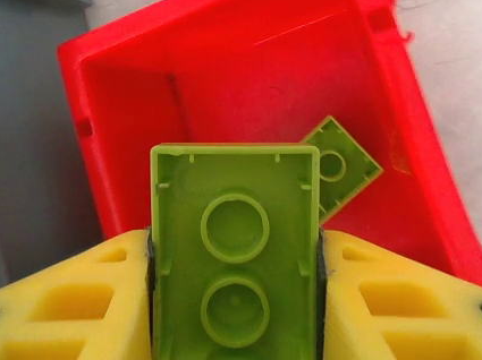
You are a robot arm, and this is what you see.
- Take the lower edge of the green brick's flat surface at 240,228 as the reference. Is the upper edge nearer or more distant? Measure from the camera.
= Nearer.
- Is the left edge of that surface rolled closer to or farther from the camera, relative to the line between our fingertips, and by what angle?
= Farther by 2°.
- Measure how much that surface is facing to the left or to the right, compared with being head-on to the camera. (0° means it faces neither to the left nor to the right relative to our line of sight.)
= Left by 1°.
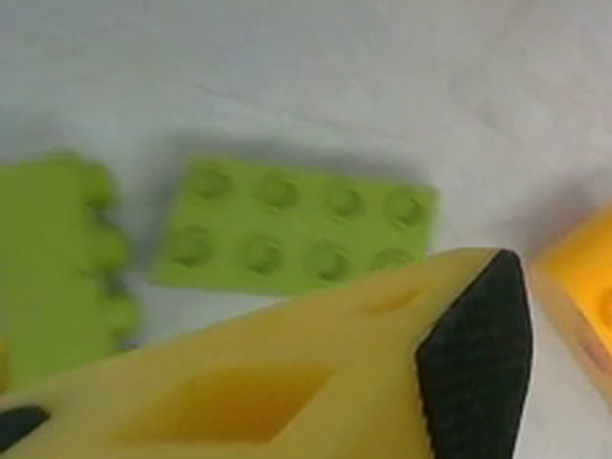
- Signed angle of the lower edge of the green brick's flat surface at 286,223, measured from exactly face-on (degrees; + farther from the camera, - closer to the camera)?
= -5
